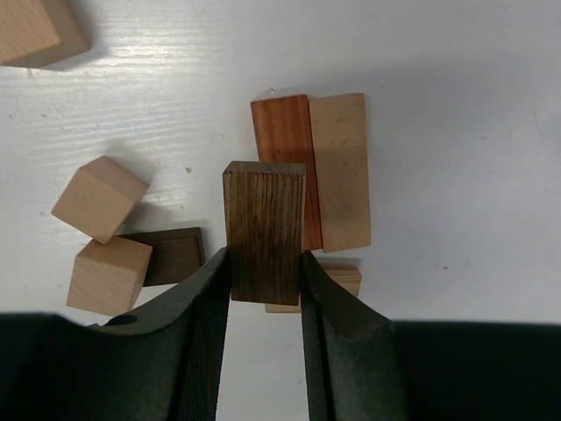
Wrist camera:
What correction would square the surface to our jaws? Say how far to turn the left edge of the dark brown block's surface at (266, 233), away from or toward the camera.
Turn it 5° toward the camera.

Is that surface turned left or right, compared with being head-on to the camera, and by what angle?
8° left.

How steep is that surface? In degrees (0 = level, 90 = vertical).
12°.

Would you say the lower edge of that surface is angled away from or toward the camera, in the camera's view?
Away from the camera.

